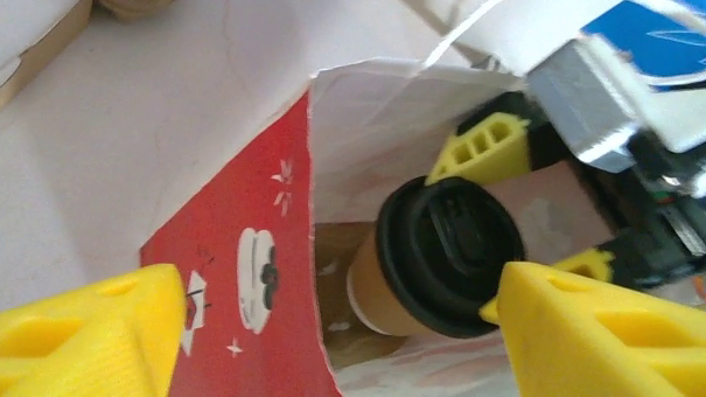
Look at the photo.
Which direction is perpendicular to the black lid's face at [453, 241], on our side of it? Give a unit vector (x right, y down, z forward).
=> [0.33, -0.34, -0.88]
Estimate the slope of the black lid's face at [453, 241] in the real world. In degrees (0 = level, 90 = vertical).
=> 14 degrees.
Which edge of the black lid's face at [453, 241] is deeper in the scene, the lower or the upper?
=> The upper edge.
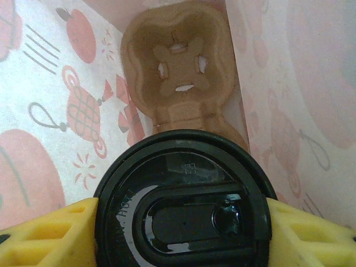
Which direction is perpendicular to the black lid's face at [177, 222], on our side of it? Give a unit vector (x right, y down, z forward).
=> [-0.12, -0.46, -0.88]
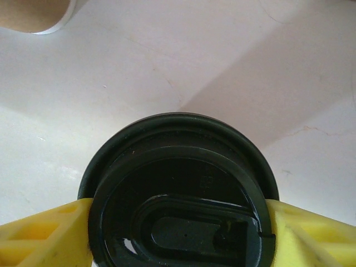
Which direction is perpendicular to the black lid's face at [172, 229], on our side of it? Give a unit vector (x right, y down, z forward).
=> [-0.03, 0.12, -0.99]
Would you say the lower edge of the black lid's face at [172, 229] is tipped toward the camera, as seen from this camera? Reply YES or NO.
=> NO
